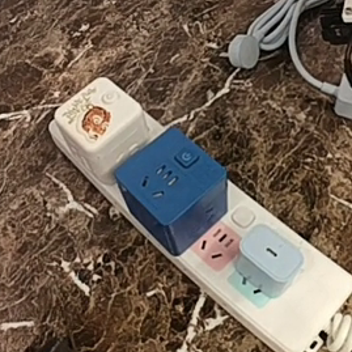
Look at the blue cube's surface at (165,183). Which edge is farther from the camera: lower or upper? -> upper
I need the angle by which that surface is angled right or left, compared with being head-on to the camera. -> 10° left
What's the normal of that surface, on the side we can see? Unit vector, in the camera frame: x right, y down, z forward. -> (-0.12, -0.51, -0.85)
